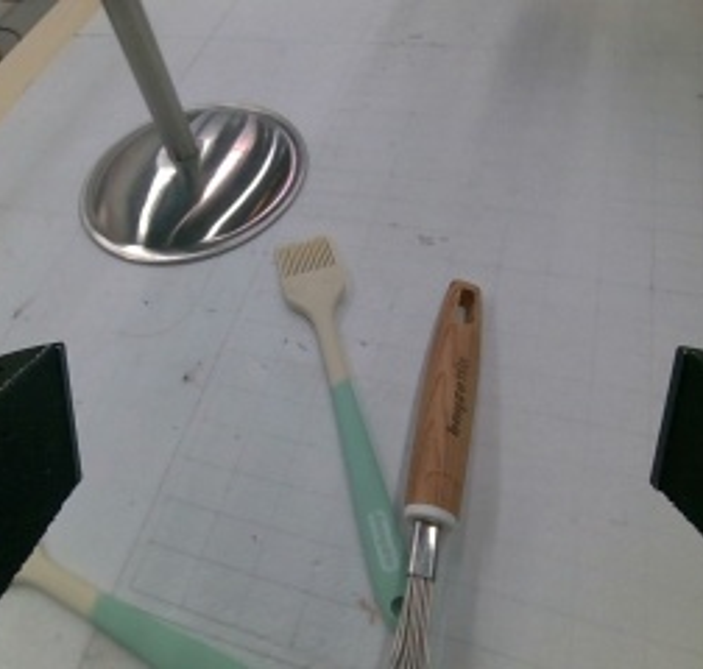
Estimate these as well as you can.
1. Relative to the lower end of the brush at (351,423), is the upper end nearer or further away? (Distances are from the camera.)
Further away.
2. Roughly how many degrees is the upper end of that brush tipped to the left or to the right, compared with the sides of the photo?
14° left.
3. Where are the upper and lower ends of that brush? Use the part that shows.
(305,241) and (401,623)
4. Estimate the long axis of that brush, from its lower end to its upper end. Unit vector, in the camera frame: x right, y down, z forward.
x=-0.22, y=-0.79, z=0.57
